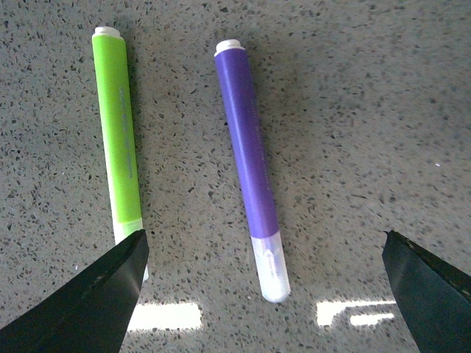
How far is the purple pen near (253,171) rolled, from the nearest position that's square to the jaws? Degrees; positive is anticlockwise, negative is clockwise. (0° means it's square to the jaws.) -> 14
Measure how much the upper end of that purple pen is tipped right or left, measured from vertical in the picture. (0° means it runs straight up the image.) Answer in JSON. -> {"direction": "left", "degrees": 11}
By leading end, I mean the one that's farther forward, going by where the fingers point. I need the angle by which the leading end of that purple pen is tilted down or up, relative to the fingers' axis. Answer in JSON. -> {"direction": "up", "degrees": 66}
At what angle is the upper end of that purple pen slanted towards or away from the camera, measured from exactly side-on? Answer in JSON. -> {"direction": "towards", "degrees": 6}
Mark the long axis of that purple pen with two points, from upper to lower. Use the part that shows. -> (227,40) and (279,301)
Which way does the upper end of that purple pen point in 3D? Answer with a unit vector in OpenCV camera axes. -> [-0.20, -0.98, -0.08]
